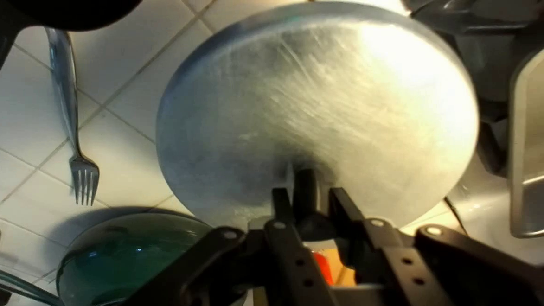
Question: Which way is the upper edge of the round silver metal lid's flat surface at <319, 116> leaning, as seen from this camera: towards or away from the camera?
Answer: towards

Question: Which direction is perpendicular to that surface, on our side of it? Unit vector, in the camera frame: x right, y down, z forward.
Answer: [-0.03, 0.64, -0.76]

